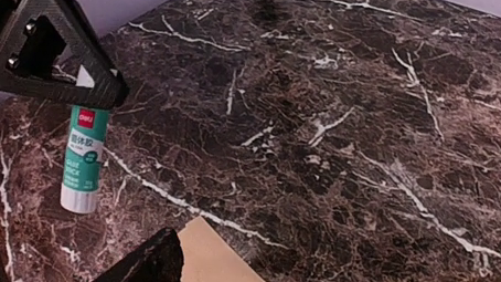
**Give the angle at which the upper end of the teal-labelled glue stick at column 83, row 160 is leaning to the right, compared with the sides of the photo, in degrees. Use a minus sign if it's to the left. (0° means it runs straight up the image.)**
7

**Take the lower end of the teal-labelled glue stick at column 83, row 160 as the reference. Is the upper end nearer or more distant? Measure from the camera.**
nearer

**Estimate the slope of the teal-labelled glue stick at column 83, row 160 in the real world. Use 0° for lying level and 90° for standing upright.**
45°

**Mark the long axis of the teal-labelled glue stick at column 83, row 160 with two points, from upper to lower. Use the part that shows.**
column 91, row 107 and column 78, row 213

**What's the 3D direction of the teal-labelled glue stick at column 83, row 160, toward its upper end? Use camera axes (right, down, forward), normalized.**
[0.21, -0.97, -0.15]

